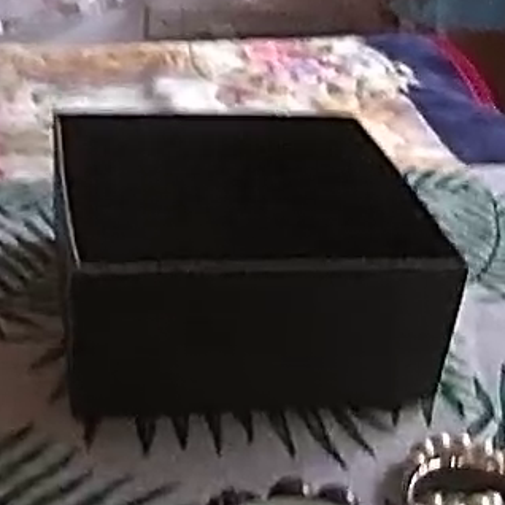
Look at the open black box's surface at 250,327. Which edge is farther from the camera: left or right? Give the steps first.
Normal (right, down, forward): (0.22, 0.51, -0.83)
Result: the right edge
